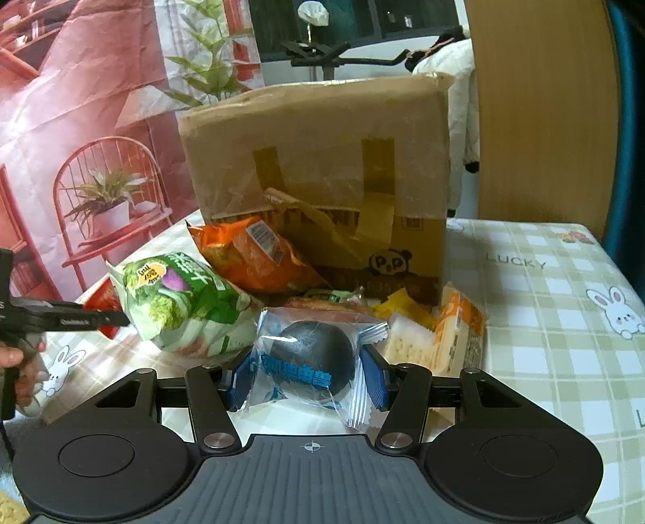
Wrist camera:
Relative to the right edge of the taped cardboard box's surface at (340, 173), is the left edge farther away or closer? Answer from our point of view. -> Farther away.
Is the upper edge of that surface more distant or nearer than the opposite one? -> Nearer.
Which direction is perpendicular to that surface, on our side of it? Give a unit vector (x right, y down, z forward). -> x=-0.35, y=0.52, z=-0.77
